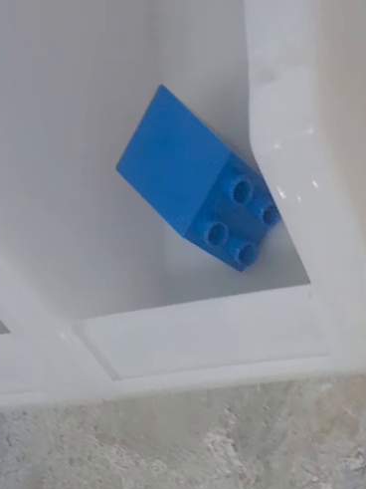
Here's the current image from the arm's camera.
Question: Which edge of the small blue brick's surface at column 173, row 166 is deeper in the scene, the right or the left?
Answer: Left

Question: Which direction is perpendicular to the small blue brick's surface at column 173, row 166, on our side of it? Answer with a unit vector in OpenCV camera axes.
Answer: x=-0.65, y=-0.30, z=-0.70

